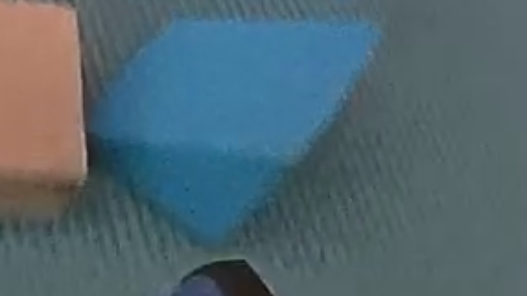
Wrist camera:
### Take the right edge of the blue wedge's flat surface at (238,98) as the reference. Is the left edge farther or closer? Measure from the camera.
farther

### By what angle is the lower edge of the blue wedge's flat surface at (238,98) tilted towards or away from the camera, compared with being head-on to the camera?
towards the camera by 46 deg

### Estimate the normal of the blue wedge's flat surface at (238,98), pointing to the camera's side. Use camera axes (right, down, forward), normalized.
x=-0.21, y=-0.67, z=-0.71

